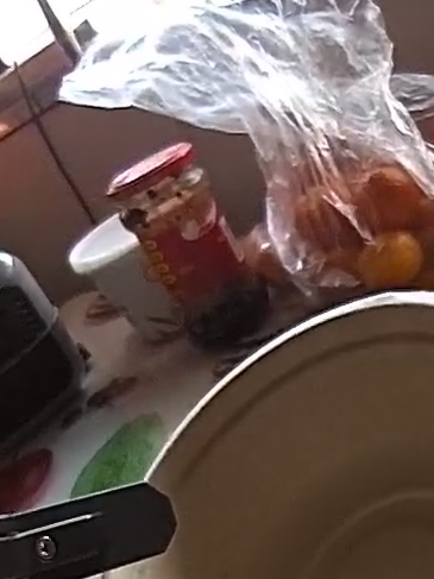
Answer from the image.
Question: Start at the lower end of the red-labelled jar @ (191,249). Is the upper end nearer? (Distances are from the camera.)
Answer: Yep.

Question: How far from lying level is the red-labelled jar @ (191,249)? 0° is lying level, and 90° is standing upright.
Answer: 89°.

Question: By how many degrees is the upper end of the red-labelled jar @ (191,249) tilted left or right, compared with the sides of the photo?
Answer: Left by 29°.

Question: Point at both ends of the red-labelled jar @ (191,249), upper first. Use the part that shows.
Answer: (142,158) and (242,339)

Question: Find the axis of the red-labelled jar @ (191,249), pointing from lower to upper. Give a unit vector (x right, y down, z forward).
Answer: x=-0.46, y=-0.81, z=-0.36

